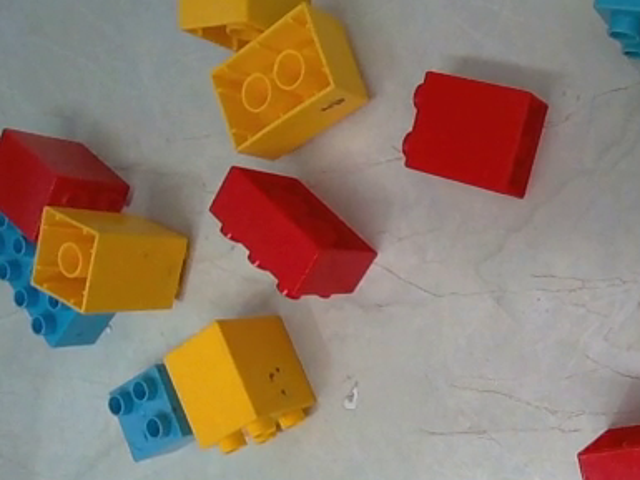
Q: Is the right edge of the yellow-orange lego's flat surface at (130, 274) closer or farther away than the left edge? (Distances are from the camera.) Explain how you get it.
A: Normal (right, down, forward): (0.74, 0.31, -0.59)
Result: Farther away.
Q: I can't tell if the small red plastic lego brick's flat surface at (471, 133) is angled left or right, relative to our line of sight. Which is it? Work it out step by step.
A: Normal (right, down, forward): (-0.64, -0.03, -0.77)
Result: Left.
